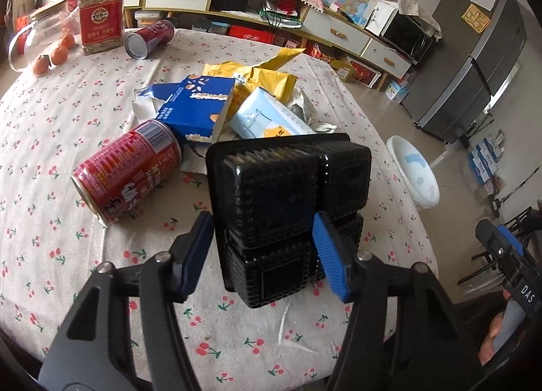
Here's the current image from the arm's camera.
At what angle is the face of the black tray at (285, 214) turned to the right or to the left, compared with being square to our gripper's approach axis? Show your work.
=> Normal (right, down, forward): (0.45, 0.26, -0.85)
Fingers: (-0.05, -0.41, 0.91)
Result: 24° to the right
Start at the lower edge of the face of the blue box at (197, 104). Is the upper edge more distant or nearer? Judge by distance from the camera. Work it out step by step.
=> Normal (right, down, forward): (0.15, -0.51, -0.84)
Result: More distant
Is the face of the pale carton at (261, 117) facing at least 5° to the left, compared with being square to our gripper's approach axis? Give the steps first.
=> Normal (right, down, forward): (-0.23, 0.33, -0.91)
Fingers: (-0.05, -0.41, 0.91)
Result: Yes
